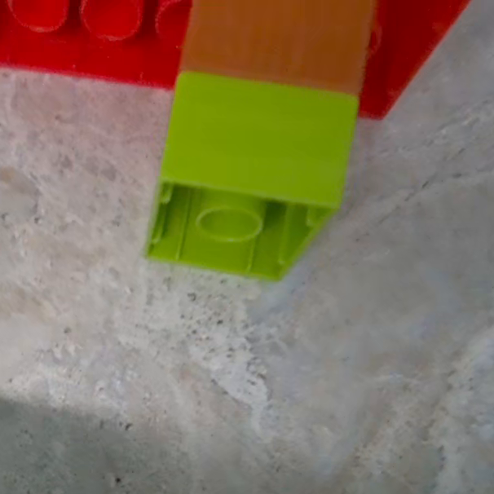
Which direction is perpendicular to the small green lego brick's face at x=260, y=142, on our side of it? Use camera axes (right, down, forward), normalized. [0.24, -0.43, -0.87]
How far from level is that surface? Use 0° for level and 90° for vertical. 2 deg
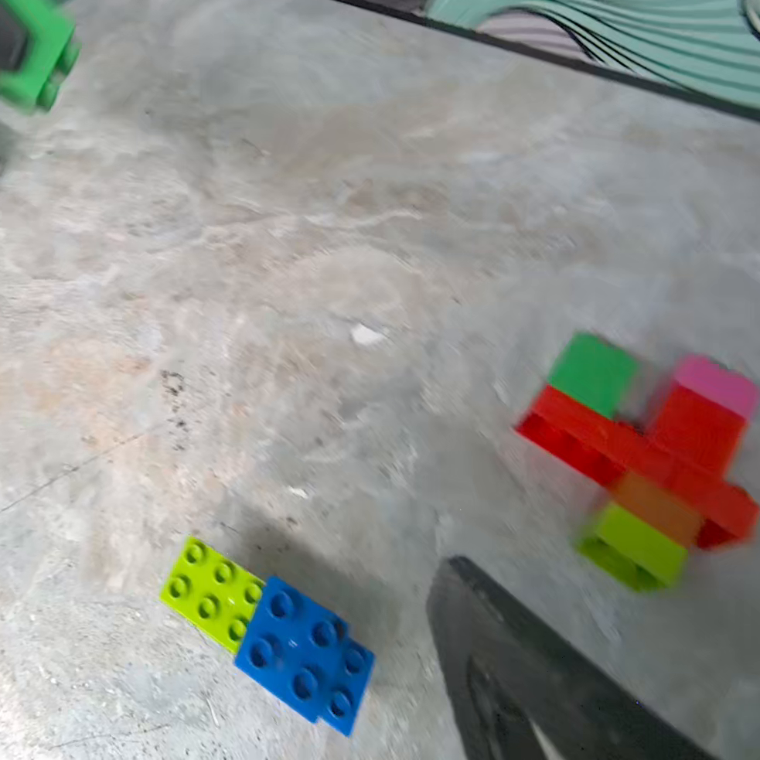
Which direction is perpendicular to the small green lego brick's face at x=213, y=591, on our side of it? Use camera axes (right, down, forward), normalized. [0.04, -0.40, -0.92]
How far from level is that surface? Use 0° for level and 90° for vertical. 7 deg
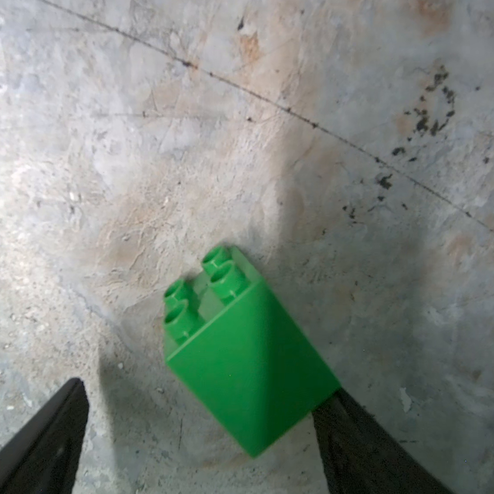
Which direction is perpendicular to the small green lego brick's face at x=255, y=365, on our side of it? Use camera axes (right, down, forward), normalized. [0.23, 0.23, -0.95]
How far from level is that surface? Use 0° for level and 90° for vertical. 3 deg
